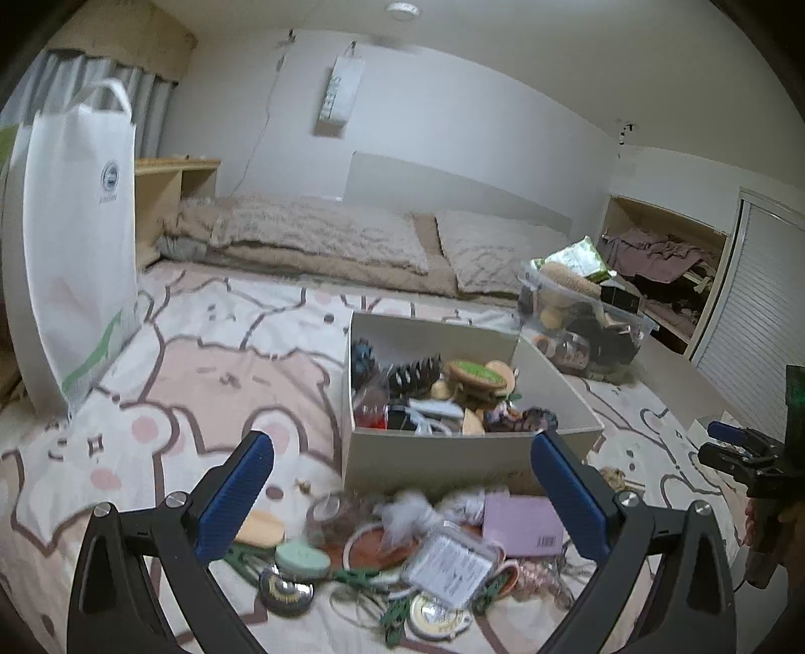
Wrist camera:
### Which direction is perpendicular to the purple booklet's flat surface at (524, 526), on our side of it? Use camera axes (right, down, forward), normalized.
x=0.06, y=-0.59, z=-0.80

